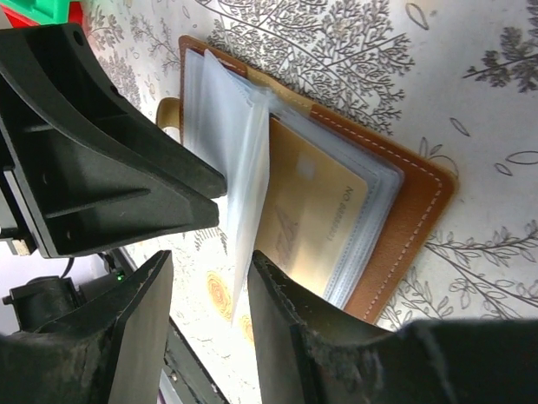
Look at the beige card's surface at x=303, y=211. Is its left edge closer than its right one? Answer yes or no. no
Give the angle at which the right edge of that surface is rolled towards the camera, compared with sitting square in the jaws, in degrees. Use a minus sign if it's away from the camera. 59
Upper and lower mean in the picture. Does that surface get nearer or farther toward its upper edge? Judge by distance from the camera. nearer
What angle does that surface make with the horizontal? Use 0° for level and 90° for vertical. 2°
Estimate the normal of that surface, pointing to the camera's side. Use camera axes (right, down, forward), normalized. [-0.79, 0.25, -0.56]
